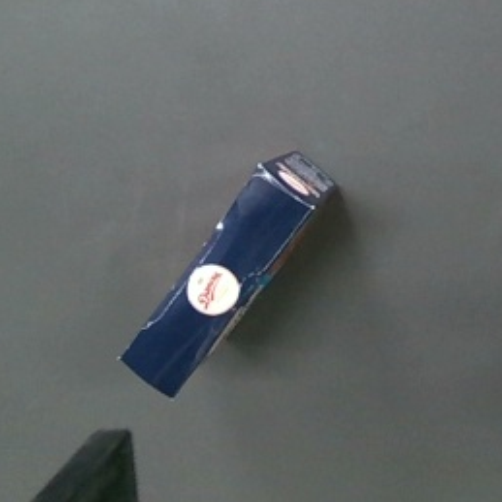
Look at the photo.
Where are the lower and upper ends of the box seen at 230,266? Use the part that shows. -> 147,382 and 307,158
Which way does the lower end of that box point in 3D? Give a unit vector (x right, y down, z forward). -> x=-0.56, y=0.79, z=0.26
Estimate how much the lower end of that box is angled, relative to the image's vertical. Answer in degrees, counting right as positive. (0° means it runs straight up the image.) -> -36
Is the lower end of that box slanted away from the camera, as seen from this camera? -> yep
